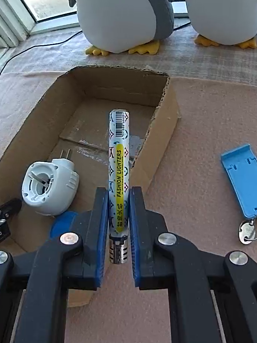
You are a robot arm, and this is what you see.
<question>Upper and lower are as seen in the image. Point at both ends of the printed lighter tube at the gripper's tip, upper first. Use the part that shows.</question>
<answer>(119,109) and (118,263)</answer>
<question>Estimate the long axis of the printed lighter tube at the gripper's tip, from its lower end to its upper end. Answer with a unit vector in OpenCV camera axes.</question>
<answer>x=0.01, y=-1.00, z=-0.07</answer>
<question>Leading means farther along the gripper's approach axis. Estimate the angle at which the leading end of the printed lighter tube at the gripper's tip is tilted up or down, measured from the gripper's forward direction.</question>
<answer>70 degrees up</answer>
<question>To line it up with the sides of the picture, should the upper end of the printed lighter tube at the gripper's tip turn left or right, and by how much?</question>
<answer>turn it 1 degree left</answer>
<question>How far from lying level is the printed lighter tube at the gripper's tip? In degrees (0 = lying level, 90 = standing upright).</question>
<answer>28 degrees</answer>
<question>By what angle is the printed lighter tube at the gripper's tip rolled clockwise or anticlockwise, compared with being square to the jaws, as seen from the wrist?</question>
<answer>0 degrees</answer>
